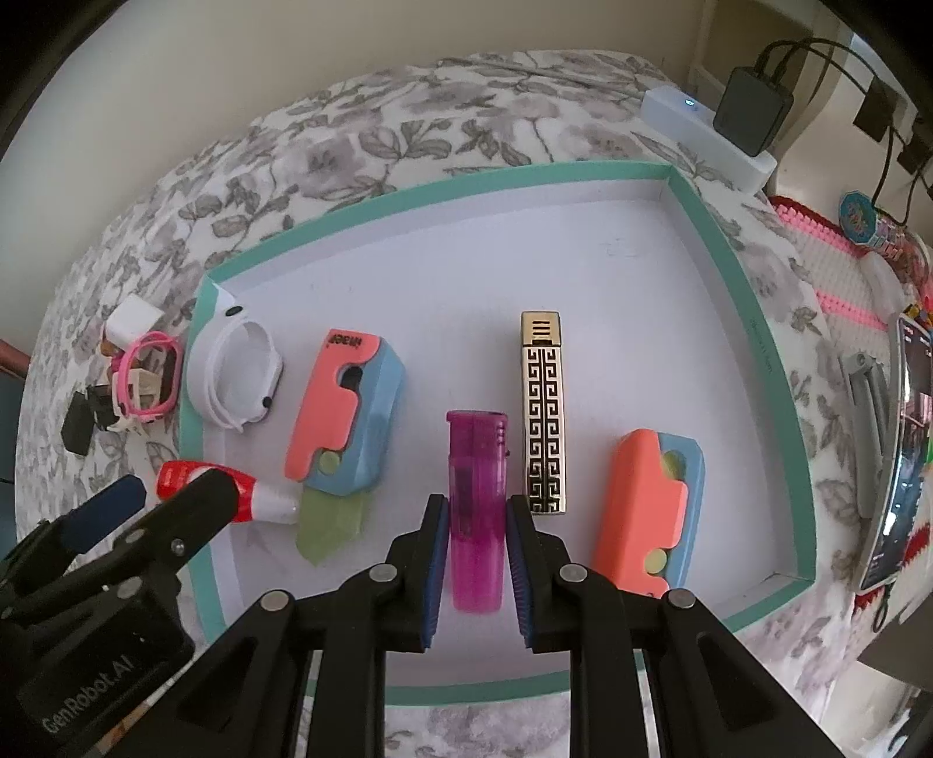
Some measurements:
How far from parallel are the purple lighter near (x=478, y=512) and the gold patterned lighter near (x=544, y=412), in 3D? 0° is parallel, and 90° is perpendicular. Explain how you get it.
Ends: upper (x=475, y=410); lower (x=480, y=613)
Axis, lower to upper (right, down, forward): x=-0.03, y=-0.99, z=0.14
Other ends: upper (x=539, y=310); lower (x=545, y=514)
Other axis, lower to upper: x=0.02, y=-0.95, z=0.30
Result: 10°.

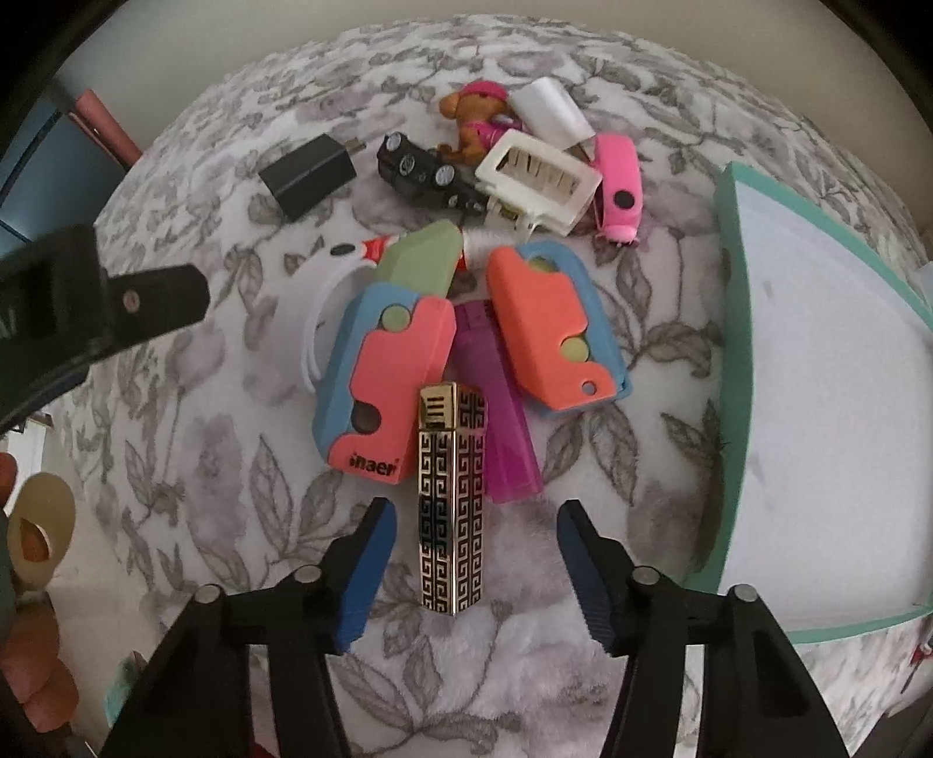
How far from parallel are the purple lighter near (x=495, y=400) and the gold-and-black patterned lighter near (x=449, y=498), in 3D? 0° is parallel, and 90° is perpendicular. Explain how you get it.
Ends: upper (x=466, y=302); lower (x=524, y=499)
Axis, lower to upper (right, down, forward): x=-0.26, y=-0.92, z=0.28
Other ends: upper (x=447, y=382); lower (x=453, y=614)
Other axis, lower to upper: x=-0.02, y=-0.98, z=0.19
Result: 15°.

